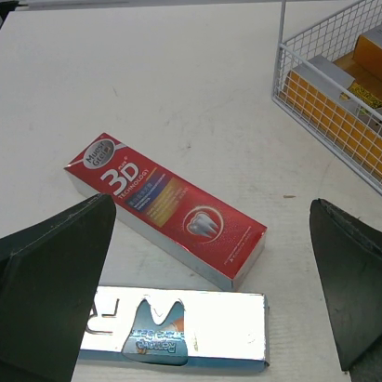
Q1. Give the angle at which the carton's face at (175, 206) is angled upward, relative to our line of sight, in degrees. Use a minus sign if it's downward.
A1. 29

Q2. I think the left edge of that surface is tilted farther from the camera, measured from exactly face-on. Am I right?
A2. Yep.

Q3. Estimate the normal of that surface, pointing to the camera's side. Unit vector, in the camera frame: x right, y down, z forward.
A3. x=-0.09, y=-0.52, z=-0.85

